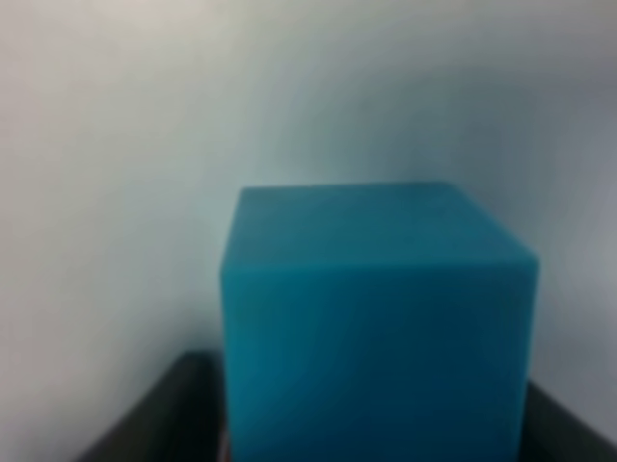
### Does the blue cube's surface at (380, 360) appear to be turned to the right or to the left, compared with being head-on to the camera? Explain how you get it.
Normal (right, down, forward): [0.08, 0.37, -0.92]
Result: Right.

